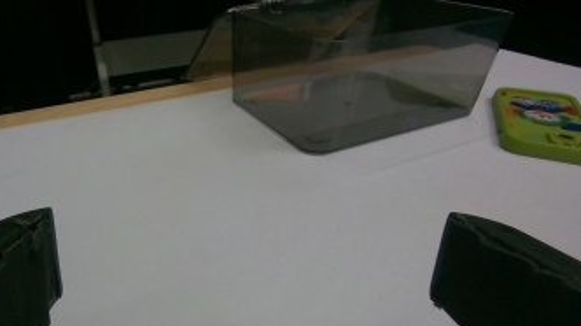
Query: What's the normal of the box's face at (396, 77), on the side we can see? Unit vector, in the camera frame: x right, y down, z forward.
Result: x=0.56, y=0.46, z=-0.68
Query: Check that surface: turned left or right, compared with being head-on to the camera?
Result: Right
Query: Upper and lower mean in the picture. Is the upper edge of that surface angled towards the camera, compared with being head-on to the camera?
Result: Yes
